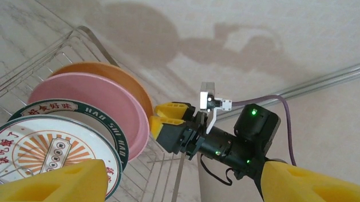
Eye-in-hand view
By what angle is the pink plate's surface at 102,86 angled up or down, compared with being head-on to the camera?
Down by 32 degrees.

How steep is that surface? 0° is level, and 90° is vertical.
77 degrees.

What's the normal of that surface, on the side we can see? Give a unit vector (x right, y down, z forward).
[0.07, 0.58, -0.81]

